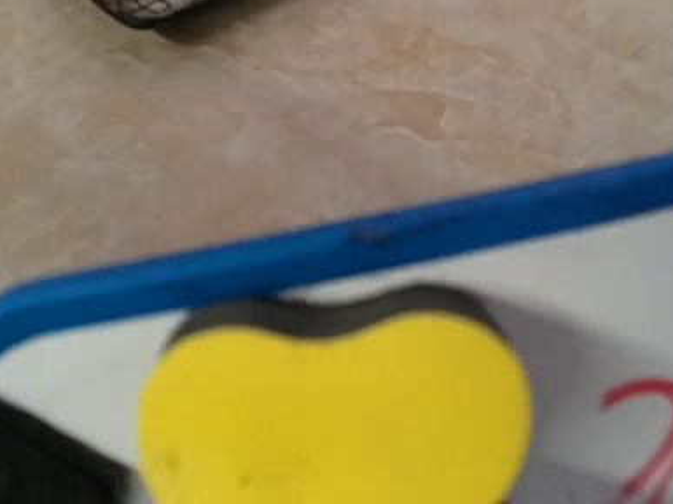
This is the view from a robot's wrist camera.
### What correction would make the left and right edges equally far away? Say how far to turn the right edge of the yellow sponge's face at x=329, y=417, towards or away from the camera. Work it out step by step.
Normal (right, down, forward): x=-0.06, y=0.01, z=-1.00
Result: turn it away from the camera by 4 degrees

